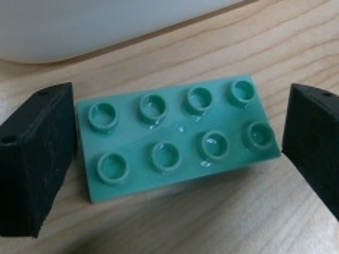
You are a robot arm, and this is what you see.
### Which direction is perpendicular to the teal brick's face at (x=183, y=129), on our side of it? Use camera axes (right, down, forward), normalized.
[0.24, -0.27, -0.93]

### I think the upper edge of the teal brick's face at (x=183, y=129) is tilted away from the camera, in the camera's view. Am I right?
Yes.

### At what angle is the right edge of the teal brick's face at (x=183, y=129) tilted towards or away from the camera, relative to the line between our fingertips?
Away by 11°.

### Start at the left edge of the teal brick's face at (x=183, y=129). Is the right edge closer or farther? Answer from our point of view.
Farther.

